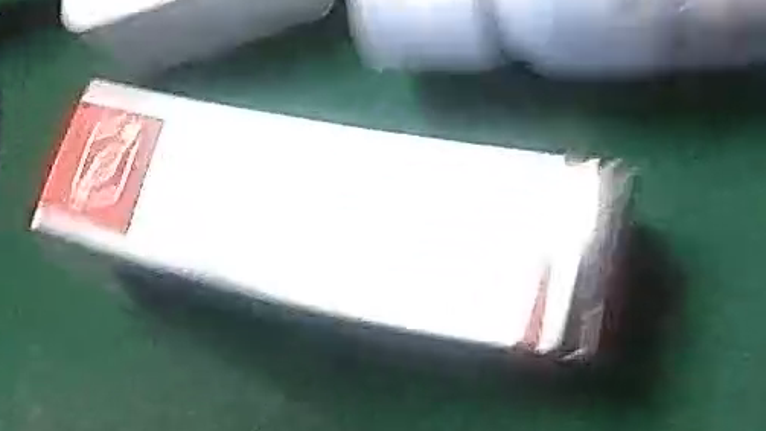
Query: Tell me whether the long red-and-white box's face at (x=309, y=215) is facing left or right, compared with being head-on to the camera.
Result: left
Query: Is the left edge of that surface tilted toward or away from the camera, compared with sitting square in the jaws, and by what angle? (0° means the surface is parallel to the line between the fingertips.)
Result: 22° away
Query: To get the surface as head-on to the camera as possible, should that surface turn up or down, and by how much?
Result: turn it 15° down
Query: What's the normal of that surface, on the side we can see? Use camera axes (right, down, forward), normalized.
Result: (-0.37, -0.22, -0.90)
